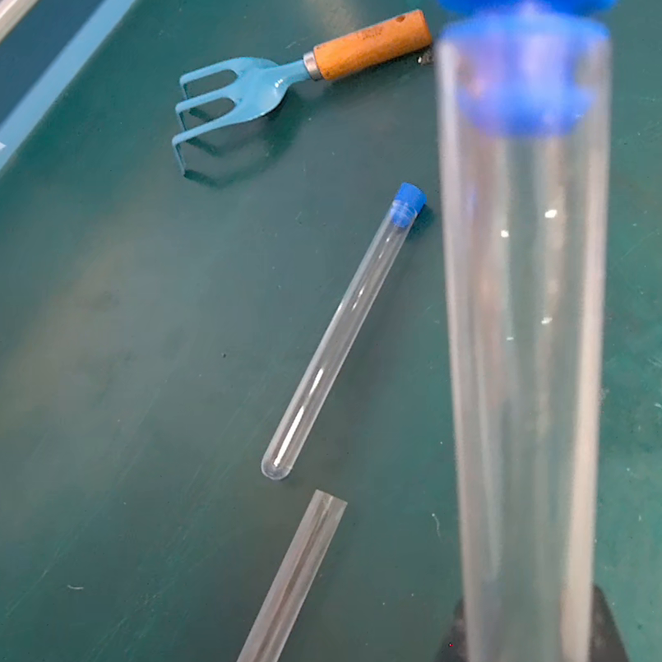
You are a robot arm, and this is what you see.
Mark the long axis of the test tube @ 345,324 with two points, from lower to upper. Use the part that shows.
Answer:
268,477 and 415,186
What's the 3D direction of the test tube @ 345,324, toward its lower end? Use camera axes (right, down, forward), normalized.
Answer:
[-0.45, 0.87, -0.20]
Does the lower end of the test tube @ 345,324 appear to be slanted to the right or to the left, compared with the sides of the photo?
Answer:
left
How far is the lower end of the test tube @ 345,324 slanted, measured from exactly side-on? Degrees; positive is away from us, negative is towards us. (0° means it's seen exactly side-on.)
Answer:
-13
